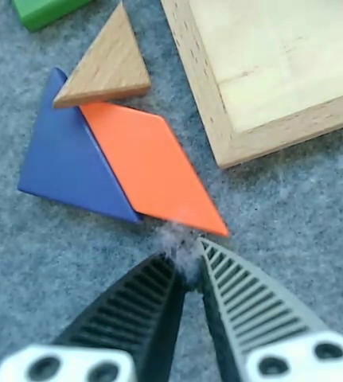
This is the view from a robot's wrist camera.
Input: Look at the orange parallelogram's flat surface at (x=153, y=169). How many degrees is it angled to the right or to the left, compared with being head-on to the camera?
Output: 14° left
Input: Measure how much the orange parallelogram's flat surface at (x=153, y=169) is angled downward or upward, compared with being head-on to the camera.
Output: 7° up
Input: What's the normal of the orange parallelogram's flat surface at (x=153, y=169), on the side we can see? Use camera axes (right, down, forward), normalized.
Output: x=-0.20, y=-0.06, z=-0.98
